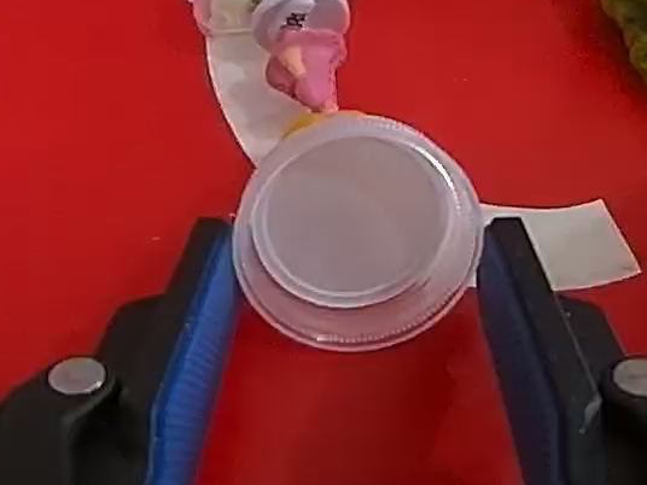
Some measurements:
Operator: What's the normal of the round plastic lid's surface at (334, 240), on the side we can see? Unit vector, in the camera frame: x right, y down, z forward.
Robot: [0.00, 0.09, -1.00]
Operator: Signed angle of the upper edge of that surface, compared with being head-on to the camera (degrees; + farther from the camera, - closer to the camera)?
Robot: -5
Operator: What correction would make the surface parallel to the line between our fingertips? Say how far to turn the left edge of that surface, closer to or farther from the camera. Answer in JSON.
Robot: {"turn": "farther", "degrees": 2}
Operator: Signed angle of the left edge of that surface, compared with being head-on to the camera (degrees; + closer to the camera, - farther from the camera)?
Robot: 1
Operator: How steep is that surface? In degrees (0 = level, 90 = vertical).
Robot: 28°
